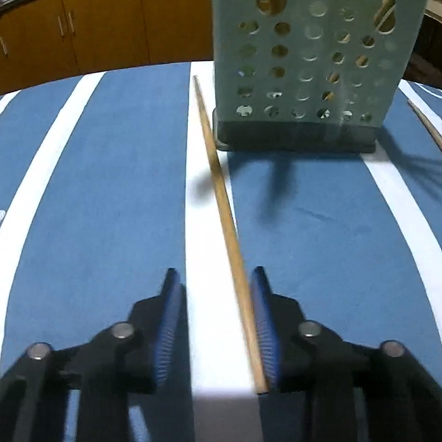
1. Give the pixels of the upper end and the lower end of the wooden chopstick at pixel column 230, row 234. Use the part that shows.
column 194, row 75 and column 263, row 393
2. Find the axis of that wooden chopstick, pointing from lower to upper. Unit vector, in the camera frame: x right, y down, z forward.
(-0.16, -0.80, 0.58)
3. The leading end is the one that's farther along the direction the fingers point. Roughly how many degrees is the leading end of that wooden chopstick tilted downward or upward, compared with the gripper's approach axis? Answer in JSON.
{"direction": "up", "degrees": 36}
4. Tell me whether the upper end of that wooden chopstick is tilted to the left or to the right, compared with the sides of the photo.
Left.
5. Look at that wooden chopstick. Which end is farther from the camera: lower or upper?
The upper end.
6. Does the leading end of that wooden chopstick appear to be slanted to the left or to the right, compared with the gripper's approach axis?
Left.
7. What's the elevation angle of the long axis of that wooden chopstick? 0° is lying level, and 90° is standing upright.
0 degrees.
